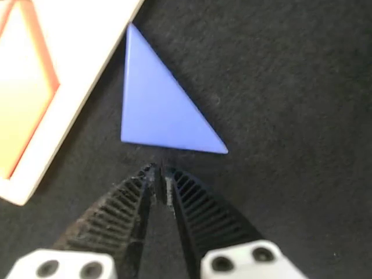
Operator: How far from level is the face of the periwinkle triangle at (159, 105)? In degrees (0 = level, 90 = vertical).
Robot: 4 deg
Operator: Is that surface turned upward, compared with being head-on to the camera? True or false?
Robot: false
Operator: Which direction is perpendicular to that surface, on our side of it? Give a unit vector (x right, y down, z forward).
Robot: x=0.10, y=0.34, z=-0.93
